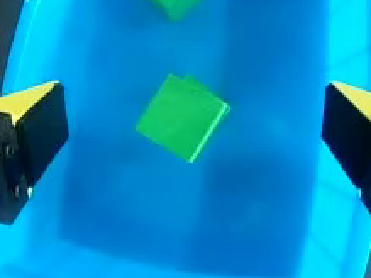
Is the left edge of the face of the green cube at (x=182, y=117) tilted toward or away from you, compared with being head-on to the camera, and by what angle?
Away by 6 degrees.
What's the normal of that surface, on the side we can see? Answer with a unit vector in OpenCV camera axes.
[-0.10, 0.03, -0.99]
